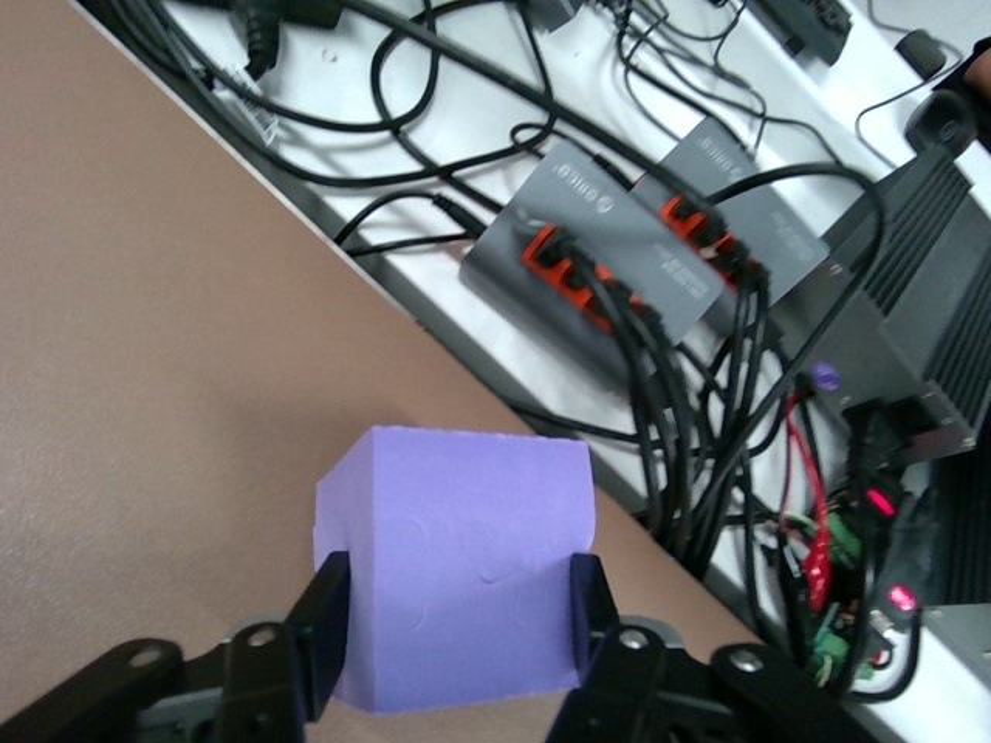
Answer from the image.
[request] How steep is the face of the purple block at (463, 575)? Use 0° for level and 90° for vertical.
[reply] 5 deg.
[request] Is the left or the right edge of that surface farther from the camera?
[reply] Right.
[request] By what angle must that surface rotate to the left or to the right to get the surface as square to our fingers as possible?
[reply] Turn it left by 28 deg.
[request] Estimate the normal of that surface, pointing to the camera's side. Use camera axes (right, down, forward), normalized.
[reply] [0.42, -0.33, -0.84]
